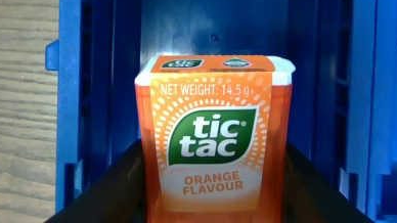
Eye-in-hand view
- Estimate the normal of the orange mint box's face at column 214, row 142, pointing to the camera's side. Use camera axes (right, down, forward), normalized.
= (-0.02, 0.42, -0.91)
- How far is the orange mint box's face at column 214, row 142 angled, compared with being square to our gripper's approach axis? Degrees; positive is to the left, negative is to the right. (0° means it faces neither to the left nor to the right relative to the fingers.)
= -4
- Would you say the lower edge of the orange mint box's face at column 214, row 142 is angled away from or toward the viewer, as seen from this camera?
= away
